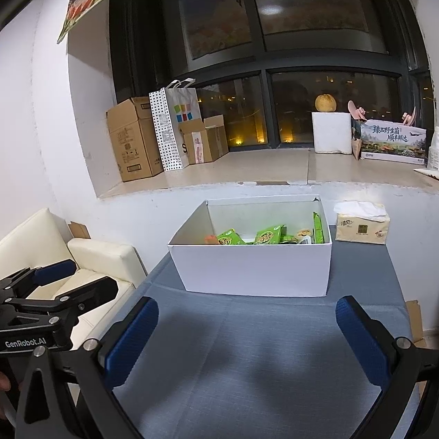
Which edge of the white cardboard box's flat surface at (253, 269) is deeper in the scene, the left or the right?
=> Left.
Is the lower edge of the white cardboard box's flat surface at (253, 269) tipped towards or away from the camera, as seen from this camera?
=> Away.
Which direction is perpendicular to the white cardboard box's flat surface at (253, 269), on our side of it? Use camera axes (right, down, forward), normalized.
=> [-0.29, 0.49, -0.82]
